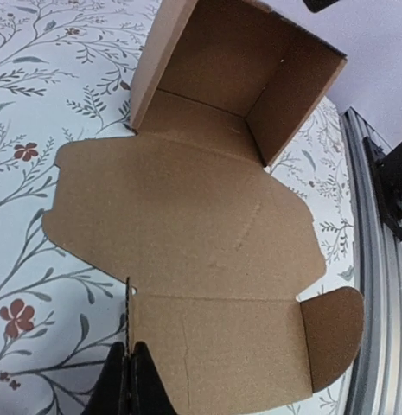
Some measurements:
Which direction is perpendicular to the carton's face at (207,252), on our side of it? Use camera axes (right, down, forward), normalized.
x=0.47, y=-0.53, z=-0.71

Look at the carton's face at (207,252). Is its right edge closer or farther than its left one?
Farther

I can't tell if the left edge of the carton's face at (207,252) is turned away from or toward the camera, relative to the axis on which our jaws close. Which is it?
Toward

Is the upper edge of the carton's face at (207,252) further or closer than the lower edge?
Further

